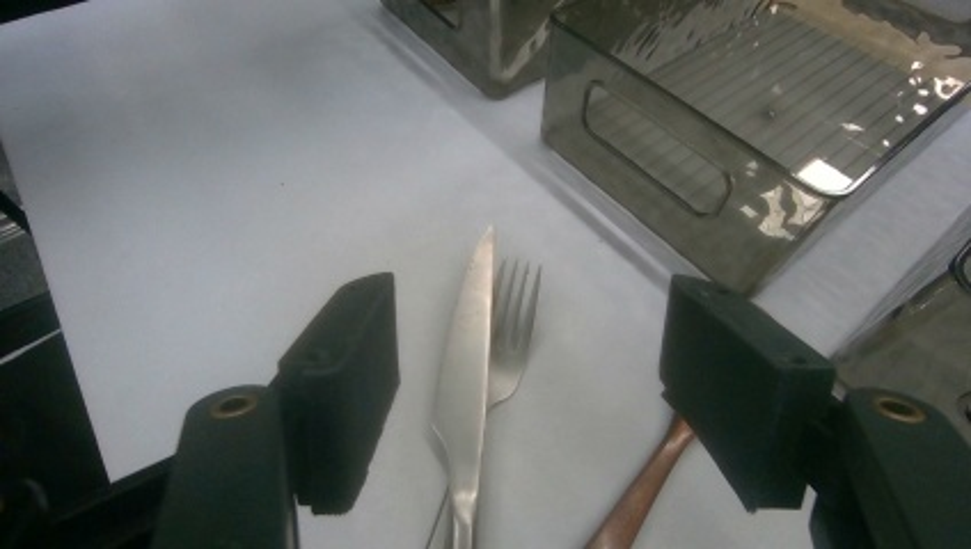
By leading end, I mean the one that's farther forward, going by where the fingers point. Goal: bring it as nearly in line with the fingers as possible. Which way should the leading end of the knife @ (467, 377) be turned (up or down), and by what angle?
Turn it 43° down
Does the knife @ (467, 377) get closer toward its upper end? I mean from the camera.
No
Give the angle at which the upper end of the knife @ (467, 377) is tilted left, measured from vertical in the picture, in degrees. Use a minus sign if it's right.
-5
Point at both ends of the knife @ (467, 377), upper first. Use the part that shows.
(480, 226) and (452, 547)
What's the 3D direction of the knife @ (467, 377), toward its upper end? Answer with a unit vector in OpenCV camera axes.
x=0.06, y=-0.88, z=0.48
